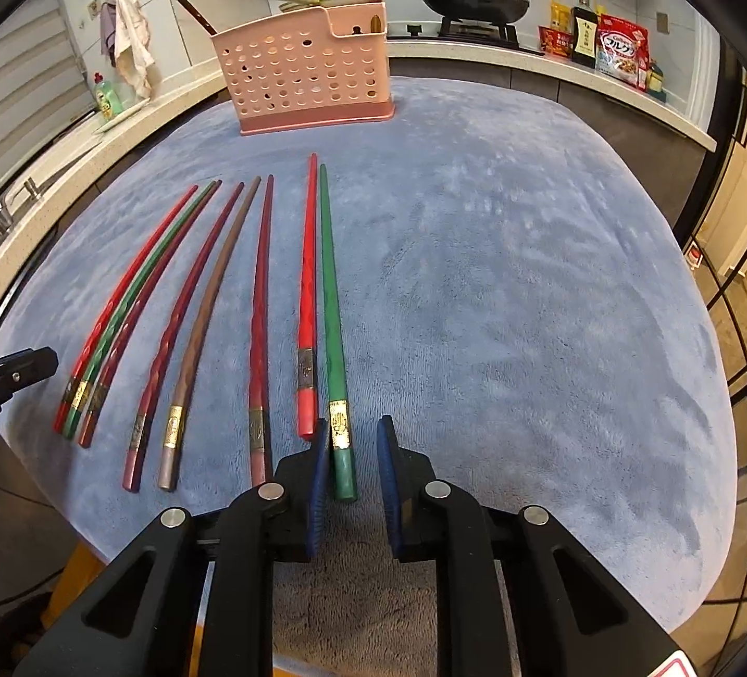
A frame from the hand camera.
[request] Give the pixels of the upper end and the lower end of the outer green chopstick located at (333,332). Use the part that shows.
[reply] (323,164) and (347,501)
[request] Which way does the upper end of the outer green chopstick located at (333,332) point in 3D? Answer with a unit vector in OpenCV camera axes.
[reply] (-0.13, -0.83, 0.54)
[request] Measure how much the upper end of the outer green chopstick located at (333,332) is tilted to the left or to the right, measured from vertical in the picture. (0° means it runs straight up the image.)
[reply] to the left by 4 deg
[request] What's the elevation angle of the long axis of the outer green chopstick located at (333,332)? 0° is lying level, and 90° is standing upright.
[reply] 1 deg
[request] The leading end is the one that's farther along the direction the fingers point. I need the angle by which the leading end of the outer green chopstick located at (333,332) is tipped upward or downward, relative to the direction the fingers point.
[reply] upward by 44 deg
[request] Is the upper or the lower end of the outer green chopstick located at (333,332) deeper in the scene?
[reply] the upper end
